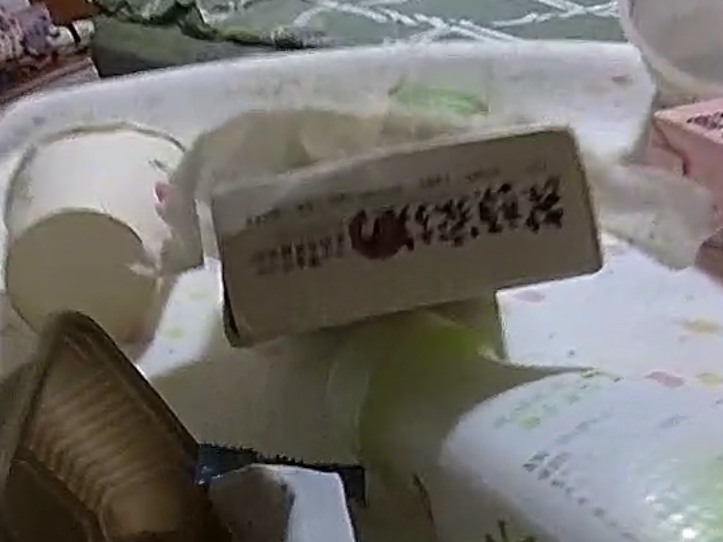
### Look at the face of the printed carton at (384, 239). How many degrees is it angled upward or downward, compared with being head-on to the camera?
downward by 1 degree

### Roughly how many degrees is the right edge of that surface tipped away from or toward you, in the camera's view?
away from me by 1 degree

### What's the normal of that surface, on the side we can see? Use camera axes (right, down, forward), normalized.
(-0.01, 0.06, -1.00)

